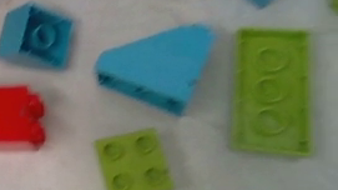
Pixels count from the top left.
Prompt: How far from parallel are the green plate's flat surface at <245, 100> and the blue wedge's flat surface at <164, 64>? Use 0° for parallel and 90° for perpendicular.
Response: 3°

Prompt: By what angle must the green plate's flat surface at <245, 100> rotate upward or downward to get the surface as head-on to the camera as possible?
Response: turn it down by 16°

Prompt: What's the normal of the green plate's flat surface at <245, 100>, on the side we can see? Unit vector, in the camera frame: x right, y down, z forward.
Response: x=0.00, y=-0.28, z=-0.96

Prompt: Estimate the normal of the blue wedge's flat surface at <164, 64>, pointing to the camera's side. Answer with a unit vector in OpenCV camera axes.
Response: x=0.05, y=-0.27, z=-0.96

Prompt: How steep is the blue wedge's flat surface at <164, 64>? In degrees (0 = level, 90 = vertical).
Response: 0°

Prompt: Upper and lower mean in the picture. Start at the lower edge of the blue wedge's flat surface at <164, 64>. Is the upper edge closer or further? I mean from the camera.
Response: further

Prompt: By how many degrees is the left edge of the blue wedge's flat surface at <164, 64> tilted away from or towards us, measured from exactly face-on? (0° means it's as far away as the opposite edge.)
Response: towards by 2°

